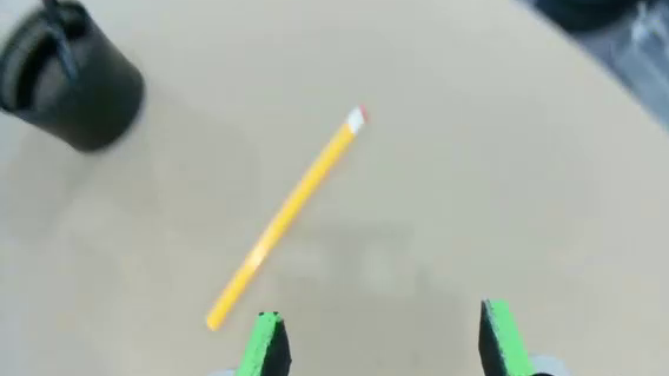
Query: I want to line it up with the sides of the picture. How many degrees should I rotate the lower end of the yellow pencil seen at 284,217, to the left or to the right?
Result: turn it to the right by 36 degrees
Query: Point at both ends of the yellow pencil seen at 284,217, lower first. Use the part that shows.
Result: 208,327 and 364,110
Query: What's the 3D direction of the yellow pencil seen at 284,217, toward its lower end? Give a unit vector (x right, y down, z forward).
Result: x=-0.58, y=0.80, z=-0.17
